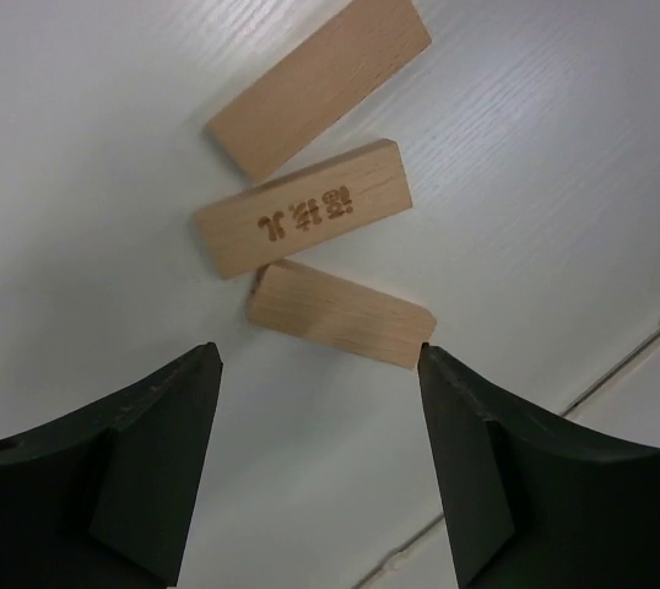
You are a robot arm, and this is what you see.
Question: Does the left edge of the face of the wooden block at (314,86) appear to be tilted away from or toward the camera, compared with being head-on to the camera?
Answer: Toward.

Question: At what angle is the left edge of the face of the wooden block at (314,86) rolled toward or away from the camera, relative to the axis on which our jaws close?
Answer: Toward by 12 degrees.

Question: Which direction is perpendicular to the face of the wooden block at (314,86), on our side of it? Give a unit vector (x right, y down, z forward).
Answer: [0.19, 0.33, -0.92]

